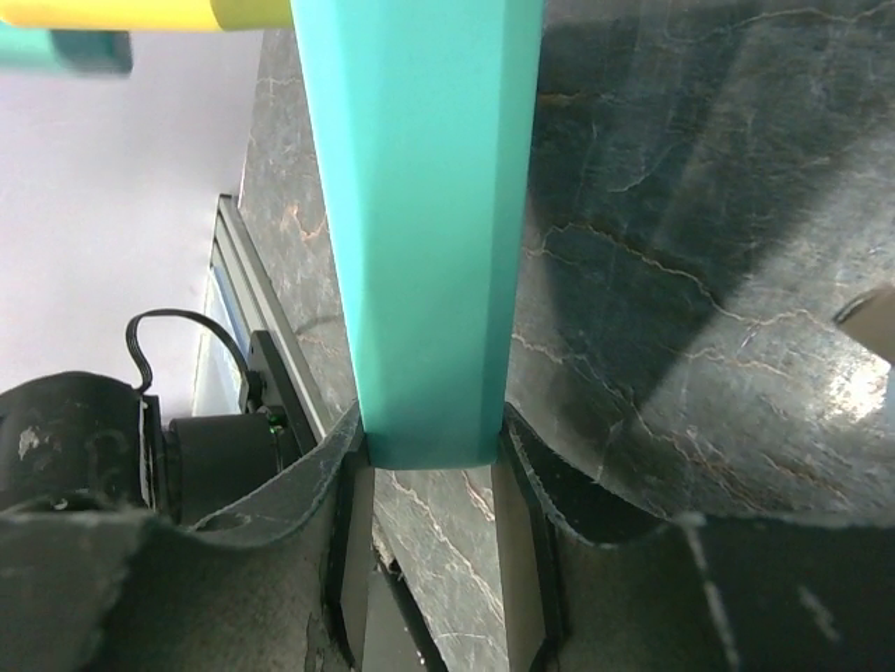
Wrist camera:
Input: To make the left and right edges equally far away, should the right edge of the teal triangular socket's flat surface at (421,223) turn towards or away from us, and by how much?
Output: turn it towards us by 4 degrees
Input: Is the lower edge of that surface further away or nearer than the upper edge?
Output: further away
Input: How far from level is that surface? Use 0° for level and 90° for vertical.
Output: 69 degrees
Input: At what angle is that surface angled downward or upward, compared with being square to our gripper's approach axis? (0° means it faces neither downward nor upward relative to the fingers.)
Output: upward by 13 degrees
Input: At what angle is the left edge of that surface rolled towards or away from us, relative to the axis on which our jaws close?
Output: towards us by 5 degrees
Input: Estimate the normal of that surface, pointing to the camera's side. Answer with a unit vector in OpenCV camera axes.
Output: [0.10, 0.60, -0.80]
